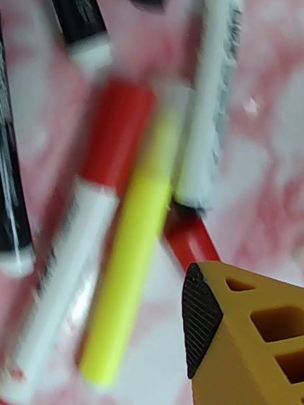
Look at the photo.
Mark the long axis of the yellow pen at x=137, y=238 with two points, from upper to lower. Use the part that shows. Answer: x=174, y=82 and x=91, y=386
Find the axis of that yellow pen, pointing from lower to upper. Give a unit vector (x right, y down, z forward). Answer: x=0.23, y=-0.95, z=-0.19
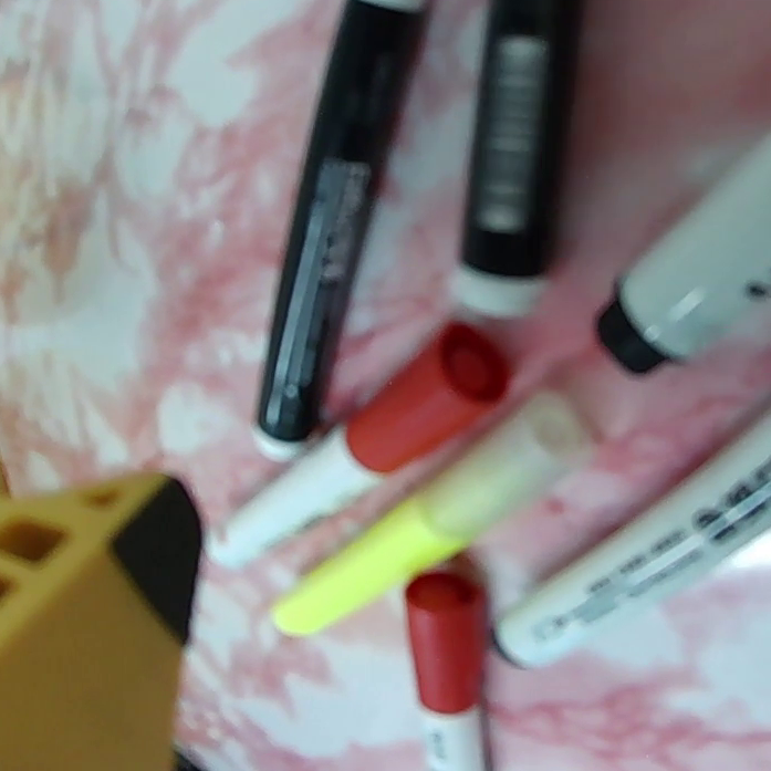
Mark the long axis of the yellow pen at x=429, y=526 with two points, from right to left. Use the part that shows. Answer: x=580, y=414 and x=275, y=625
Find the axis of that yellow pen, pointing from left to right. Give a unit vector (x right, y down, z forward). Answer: x=0.48, y=-0.51, z=-0.72
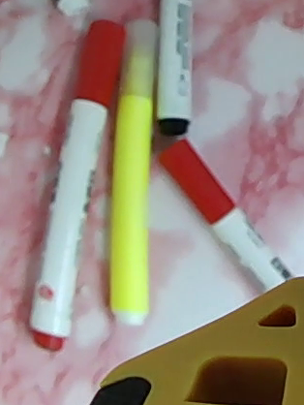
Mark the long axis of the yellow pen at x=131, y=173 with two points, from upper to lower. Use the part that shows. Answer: x=144, y=20 and x=129, y=324
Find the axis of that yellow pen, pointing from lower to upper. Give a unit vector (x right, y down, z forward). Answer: x=0.06, y=-0.99, z=0.13
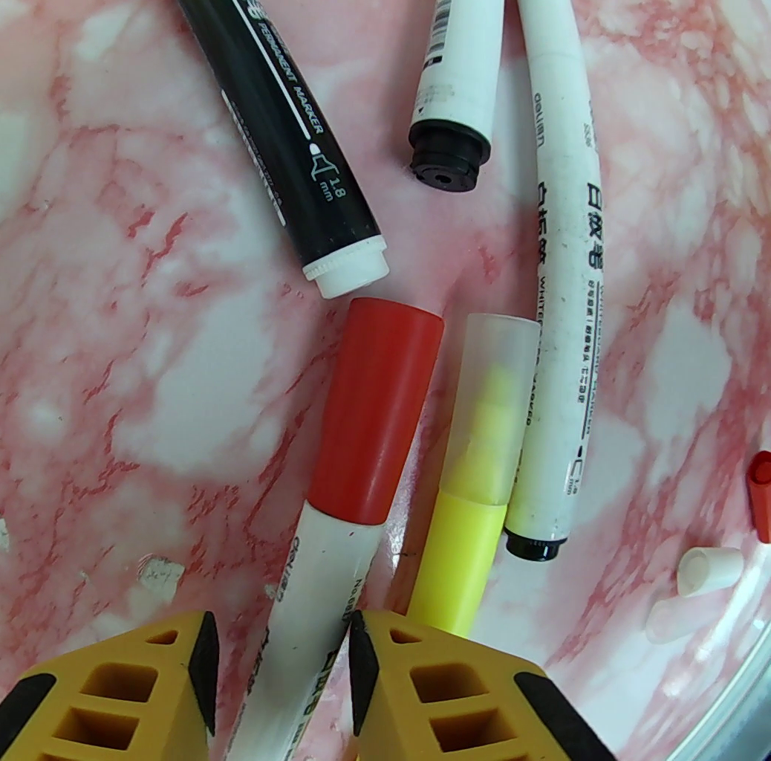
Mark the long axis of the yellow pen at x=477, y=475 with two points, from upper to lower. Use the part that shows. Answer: x=504, y=315 and x=435, y=630
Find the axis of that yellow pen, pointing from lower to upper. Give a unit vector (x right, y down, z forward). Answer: x=0.17, y=-0.99, z=0.00
